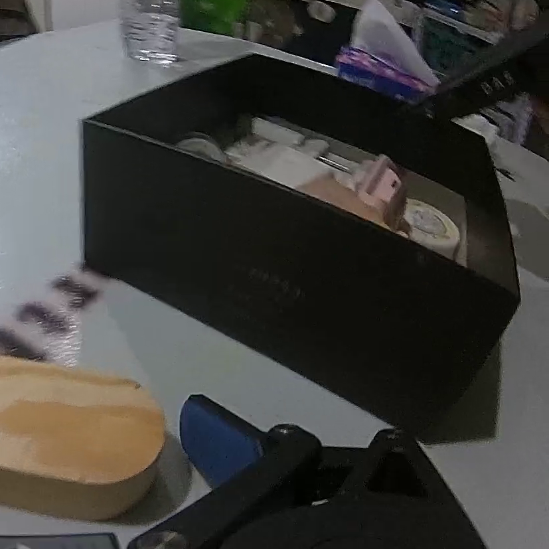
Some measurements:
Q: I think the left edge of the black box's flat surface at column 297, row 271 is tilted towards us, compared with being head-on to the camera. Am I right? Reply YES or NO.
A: NO
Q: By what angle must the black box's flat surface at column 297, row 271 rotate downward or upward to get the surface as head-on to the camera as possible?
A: turn it 31 deg upward
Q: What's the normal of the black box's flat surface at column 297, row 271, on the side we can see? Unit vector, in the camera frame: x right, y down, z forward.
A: x=-0.35, y=0.50, z=-0.80
